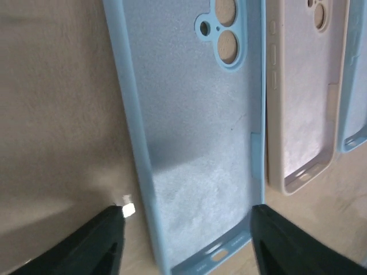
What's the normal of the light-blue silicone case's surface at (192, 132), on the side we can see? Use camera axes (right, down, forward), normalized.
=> [0.56, 0.22, -0.80]
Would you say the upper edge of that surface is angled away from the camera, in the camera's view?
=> No.
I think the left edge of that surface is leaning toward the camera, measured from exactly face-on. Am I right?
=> Yes.
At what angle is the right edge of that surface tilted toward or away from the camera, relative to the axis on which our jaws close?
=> 35° away from the camera.
